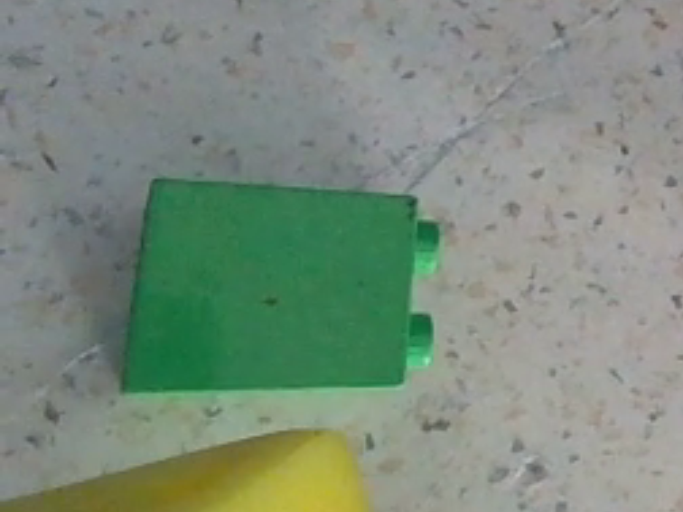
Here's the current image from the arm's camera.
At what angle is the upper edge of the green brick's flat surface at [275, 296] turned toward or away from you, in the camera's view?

4 degrees away

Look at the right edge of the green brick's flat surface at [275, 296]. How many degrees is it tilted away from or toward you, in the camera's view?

5 degrees away

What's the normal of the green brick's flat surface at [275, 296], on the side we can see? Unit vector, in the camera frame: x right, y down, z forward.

(0.14, -0.09, -0.99)

